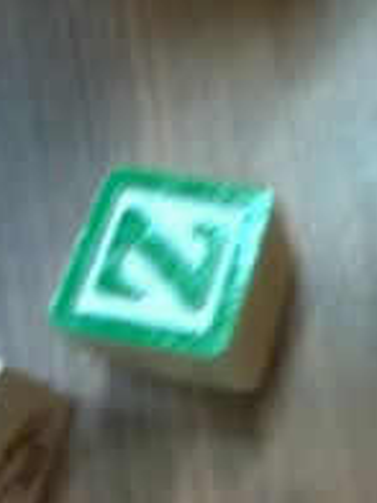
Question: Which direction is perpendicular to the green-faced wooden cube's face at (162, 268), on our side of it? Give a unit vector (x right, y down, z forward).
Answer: x=-0.26, y=-0.31, z=-0.91

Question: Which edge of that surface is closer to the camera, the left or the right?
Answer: Right

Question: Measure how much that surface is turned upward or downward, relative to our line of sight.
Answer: 18 degrees up

